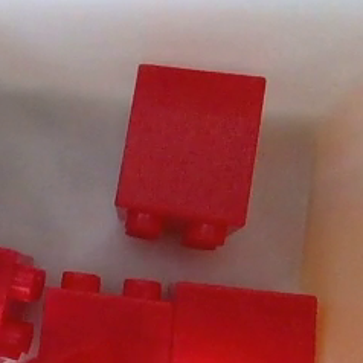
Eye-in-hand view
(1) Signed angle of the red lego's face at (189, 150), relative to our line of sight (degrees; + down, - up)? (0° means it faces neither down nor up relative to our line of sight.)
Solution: -13
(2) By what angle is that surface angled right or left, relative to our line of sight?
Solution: Right by 5 degrees.
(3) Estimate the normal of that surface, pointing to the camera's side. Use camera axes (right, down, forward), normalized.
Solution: (0.07, -0.17, -0.98)
